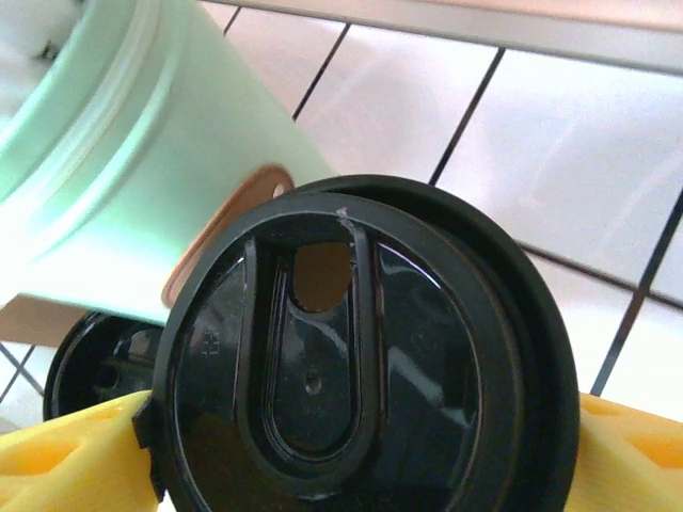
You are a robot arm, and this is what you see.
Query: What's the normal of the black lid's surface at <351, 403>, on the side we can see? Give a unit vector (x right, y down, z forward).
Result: x=-0.40, y=-0.21, z=-0.89
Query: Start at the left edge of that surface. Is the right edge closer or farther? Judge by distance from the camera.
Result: closer
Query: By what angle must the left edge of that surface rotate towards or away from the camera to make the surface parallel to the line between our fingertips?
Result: turn it 22 degrees towards the camera
